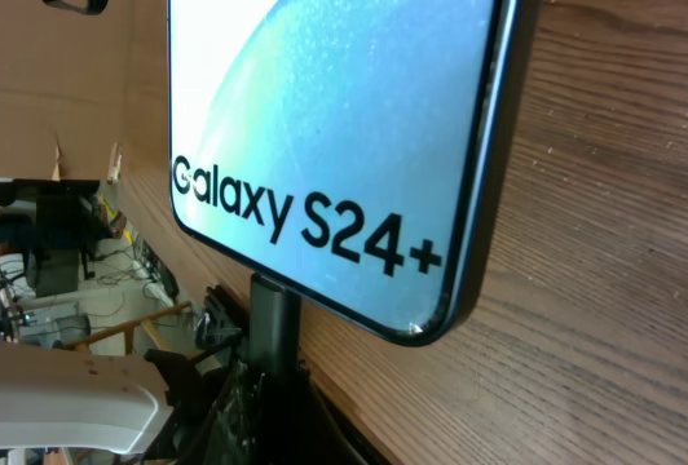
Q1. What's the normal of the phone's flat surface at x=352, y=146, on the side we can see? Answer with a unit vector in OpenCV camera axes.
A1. (-0.53, 0.14, -0.84)

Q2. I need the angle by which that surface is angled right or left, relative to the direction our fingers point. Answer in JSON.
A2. {"direction": "left", "degrees": 41}

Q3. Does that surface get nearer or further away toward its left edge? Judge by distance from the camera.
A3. further away

